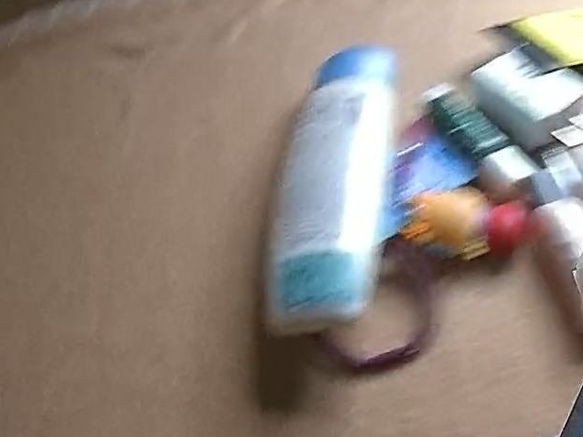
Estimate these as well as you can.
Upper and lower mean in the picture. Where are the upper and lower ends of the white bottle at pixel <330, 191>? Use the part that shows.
<361, 43> and <316, 341>
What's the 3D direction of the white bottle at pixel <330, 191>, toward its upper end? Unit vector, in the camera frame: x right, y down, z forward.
(0.15, -0.80, 0.59)
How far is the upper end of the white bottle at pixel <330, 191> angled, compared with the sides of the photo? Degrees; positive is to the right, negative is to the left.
9
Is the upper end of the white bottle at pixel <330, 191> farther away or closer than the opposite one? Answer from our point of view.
farther away
